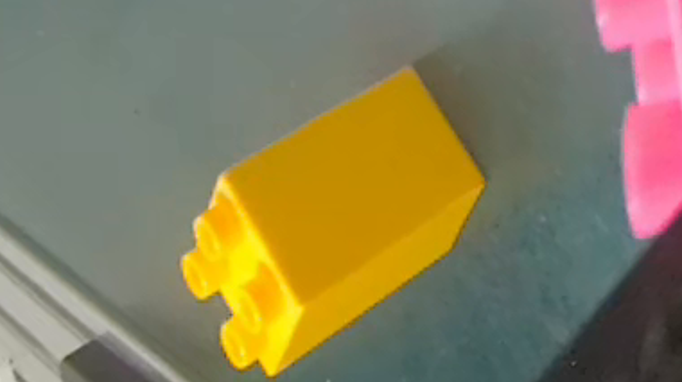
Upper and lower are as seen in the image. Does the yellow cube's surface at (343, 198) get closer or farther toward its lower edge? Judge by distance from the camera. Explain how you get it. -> Normal (right, down, forward): [0.12, -0.34, -0.93]
Result: closer
